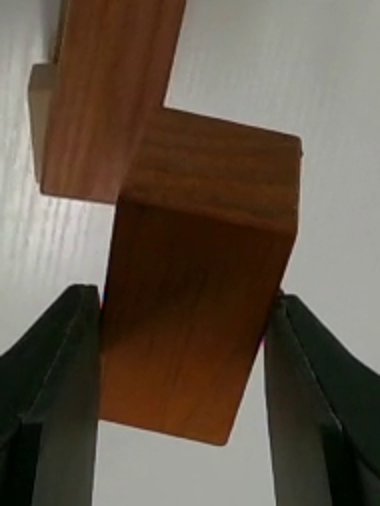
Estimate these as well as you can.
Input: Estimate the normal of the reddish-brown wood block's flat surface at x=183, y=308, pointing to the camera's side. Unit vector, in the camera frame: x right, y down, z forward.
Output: x=-0.11, y=0.64, z=-0.76
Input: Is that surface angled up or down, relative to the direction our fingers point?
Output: Up.
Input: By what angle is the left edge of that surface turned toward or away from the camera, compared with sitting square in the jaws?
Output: 7 degrees away.
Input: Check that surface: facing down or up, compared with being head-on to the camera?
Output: Down.
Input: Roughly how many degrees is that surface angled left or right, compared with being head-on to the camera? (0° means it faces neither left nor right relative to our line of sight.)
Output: 10 degrees left.
